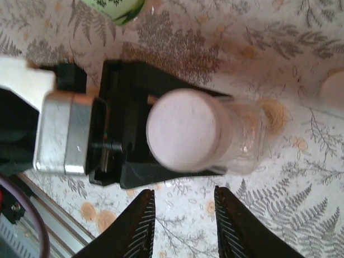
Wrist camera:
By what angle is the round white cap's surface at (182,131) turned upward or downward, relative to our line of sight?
2° upward
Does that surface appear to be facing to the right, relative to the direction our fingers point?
nope
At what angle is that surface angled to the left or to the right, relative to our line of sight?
23° to the left
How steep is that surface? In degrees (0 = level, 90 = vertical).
0°
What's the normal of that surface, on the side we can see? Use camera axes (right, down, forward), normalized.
[-0.43, -0.05, -0.90]
